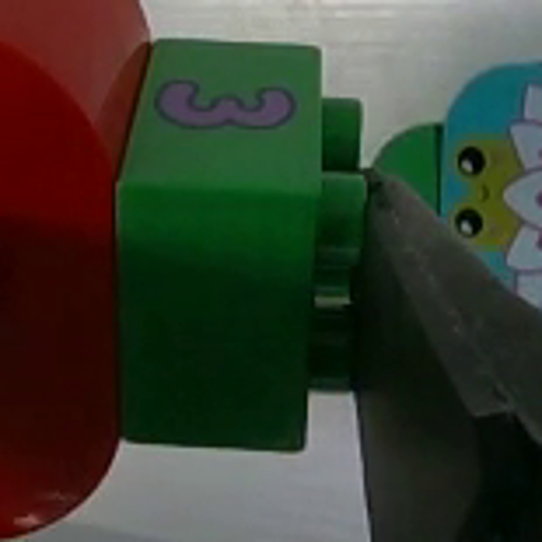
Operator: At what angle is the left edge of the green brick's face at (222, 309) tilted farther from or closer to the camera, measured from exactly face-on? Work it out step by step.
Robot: Normal (right, down, forward): x=-0.06, y=0.56, z=-0.83
Result: 7° farther
